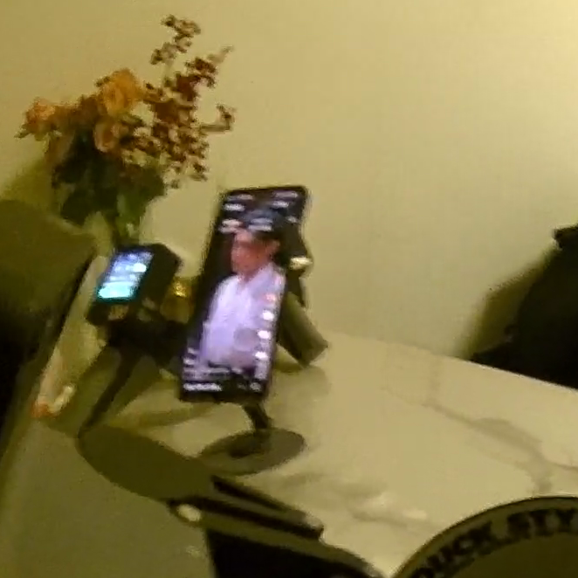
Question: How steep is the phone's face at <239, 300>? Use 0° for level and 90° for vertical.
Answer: 64°

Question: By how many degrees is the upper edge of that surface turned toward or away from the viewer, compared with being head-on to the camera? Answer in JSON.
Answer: {"direction": "away", "degrees": 19}

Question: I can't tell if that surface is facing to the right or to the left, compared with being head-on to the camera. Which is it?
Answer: left

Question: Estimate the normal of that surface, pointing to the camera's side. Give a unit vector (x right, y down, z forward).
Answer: (-0.32, -0.31, -0.90)

